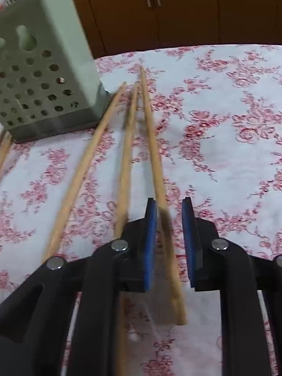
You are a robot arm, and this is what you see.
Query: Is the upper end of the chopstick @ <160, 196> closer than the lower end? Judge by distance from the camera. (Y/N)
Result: N
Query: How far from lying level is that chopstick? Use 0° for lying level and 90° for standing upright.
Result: 1°
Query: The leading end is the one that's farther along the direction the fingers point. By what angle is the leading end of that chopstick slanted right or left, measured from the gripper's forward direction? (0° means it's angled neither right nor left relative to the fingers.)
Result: 11° left
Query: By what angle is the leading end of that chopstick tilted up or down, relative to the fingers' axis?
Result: 37° up
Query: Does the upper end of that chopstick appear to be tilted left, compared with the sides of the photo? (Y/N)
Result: Y
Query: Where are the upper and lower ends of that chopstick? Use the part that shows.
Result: <142, 66> and <182, 324>
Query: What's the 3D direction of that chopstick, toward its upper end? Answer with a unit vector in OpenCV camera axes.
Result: (-0.08, -0.87, 0.49)
